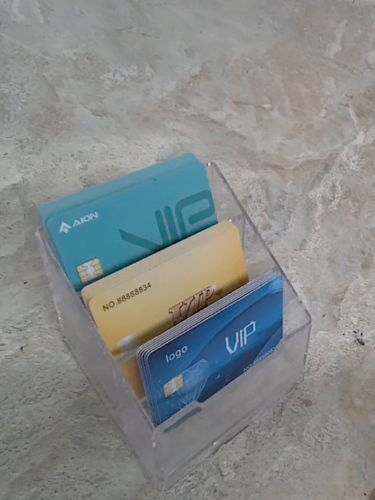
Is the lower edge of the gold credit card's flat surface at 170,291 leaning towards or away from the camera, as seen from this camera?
away

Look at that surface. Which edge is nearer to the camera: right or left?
left

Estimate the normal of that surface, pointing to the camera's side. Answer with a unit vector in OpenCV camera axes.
(0.53, 0.13, -0.84)

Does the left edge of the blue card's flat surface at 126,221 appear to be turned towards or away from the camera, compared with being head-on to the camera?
towards

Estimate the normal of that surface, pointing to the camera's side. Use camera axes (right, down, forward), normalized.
(0.53, 0.16, -0.83)

